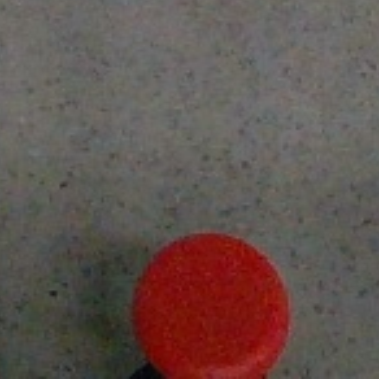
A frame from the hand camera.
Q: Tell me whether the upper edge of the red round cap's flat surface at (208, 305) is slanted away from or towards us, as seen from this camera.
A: Away.
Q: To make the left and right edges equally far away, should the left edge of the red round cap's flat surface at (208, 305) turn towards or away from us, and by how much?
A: Turn it away from us by 4 degrees.
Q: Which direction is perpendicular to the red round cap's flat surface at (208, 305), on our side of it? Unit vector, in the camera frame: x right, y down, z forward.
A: [0.05, -0.60, -0.80]
